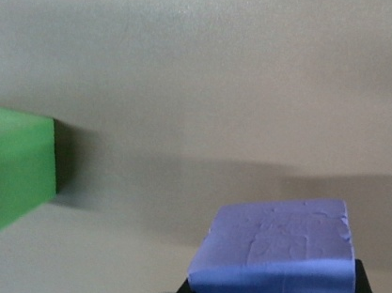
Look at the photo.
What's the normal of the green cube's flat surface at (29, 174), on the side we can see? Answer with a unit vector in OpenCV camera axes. x=0.95, y=0.16, z=-0.27
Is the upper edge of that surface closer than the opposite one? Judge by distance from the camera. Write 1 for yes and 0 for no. 1
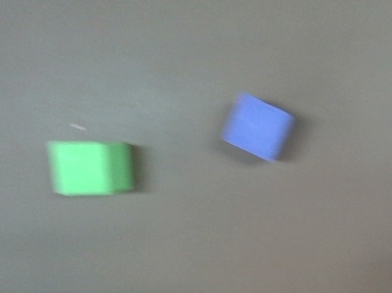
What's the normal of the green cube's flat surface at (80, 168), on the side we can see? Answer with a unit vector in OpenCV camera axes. x=-0.26, y=0.02, z=-0.96
